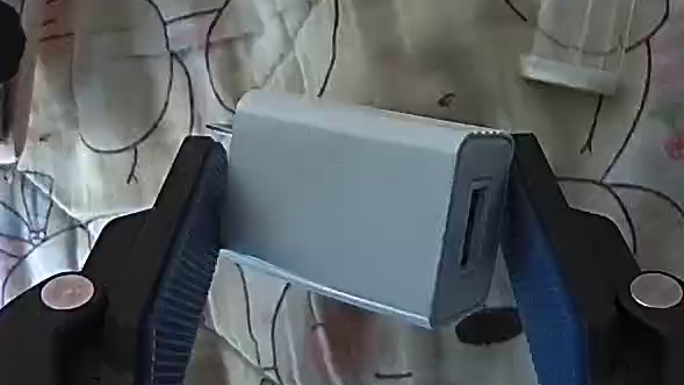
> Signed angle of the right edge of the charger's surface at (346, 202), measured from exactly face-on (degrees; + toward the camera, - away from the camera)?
32
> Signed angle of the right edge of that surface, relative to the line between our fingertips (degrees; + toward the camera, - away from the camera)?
32
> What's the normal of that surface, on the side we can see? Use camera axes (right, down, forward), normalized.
x=-0.54, y=0.07, z=-0.84
